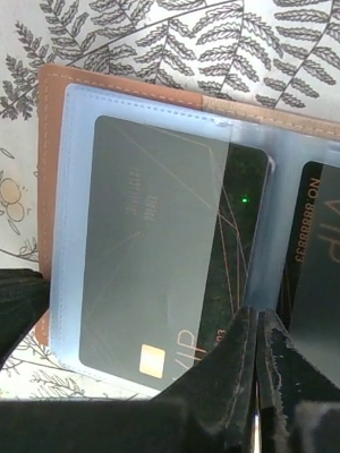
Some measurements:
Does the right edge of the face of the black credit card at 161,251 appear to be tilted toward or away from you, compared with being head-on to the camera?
toward me

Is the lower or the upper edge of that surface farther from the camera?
the lower edge

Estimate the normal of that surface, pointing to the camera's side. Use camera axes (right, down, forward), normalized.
(-0.49, 0.18, -0.86)

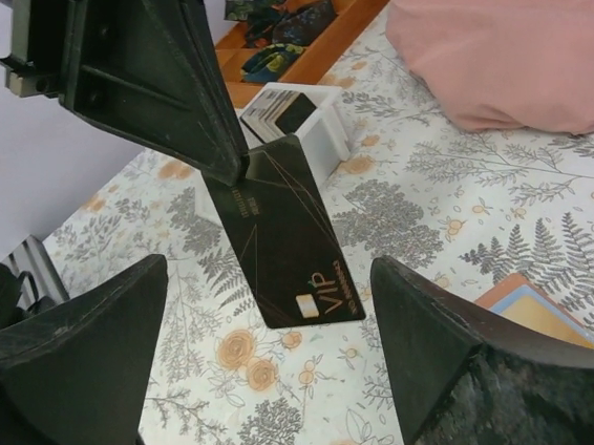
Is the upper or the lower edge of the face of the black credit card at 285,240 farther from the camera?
the lower edge

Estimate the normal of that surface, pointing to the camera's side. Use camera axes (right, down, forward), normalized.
(-0.40, 0.36, -0.84)

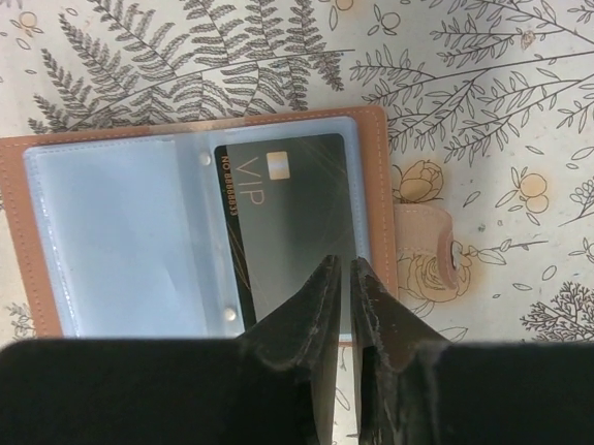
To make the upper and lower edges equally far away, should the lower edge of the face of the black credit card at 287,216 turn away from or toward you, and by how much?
turn it 14° toward me

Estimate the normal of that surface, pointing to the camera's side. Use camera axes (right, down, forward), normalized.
(-0.23, 0.25, -0.94)

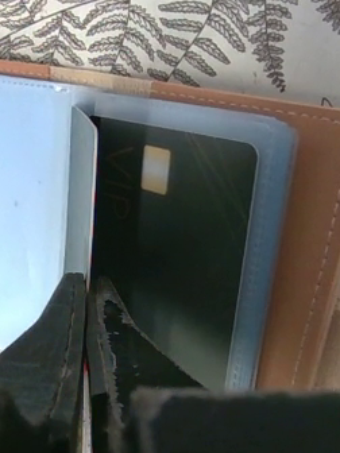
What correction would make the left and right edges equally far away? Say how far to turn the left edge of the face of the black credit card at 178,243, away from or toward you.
turn it 33° toward me

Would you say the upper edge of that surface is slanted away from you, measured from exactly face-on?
no

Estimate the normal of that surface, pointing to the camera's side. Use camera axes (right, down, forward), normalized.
(-0.55, 0.18, -0.82)

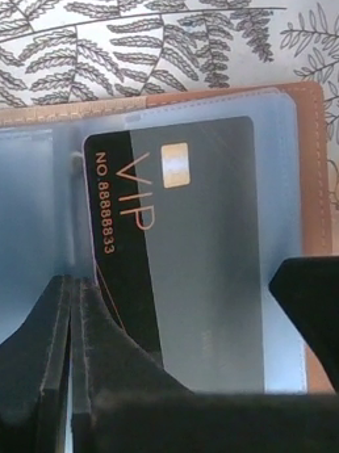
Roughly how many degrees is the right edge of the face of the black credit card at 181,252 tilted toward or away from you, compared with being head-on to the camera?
33° away from me

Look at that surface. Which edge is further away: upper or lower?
the lower edge

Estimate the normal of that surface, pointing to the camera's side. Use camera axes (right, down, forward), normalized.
(0.52, 0.13, -0.84)

